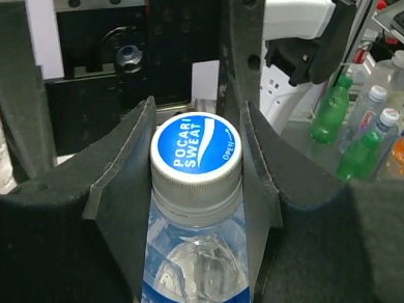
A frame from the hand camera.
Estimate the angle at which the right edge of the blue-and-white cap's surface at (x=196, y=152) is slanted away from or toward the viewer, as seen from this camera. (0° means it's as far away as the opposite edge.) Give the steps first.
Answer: Normal (right, down, forward): x=0.00, y=-0.61, z=-0.80
Result: 0°
